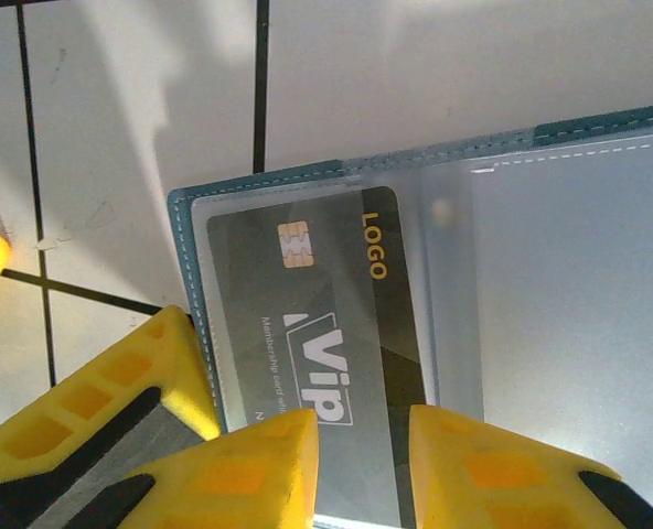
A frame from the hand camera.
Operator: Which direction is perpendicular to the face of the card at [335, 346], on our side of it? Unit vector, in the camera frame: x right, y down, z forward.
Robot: [-0.40, 0.20, -0.89]
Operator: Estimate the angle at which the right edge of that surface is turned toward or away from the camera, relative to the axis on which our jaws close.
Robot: 20 degrees toward the camera
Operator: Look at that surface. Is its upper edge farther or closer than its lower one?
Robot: closer
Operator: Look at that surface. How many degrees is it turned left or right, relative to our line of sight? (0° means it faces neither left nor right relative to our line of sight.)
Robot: 24 degrees left
